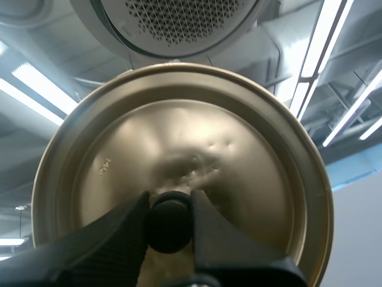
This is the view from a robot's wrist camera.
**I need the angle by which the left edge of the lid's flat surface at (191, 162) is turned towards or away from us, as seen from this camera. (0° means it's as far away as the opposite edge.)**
5 degrees away

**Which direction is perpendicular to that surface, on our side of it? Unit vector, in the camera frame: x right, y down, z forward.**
[-0.09, -0.01, -1.00]

